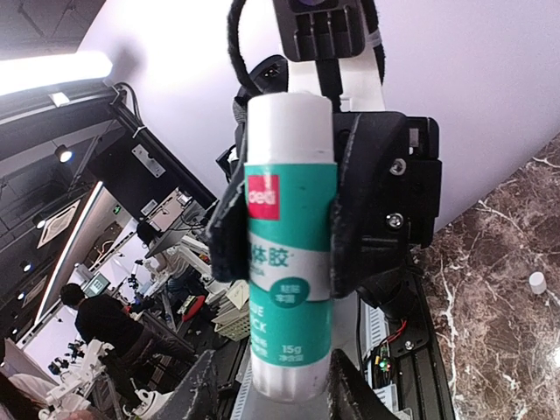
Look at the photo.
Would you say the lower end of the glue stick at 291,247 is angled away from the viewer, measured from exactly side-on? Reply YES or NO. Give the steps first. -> Ends: lower 286,402; upper 291,93
Axis, upper to lower (right, down, forward): [0.00, 0.99, 0.13]
Result: YES
